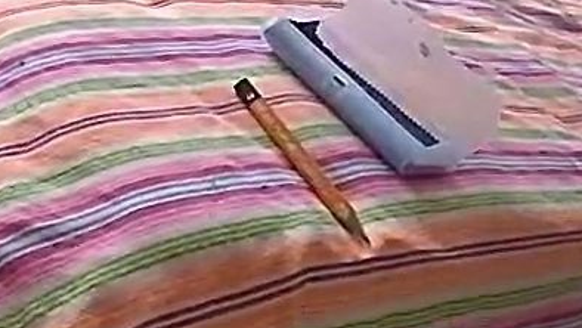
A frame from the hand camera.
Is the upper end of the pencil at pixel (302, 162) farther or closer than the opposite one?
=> Farther.
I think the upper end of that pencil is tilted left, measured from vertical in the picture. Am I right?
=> Yes.
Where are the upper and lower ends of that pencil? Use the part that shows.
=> (236, 82) and (367, 243)
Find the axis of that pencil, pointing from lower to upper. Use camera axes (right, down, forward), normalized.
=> (-0.51, -0.64, 0.58)
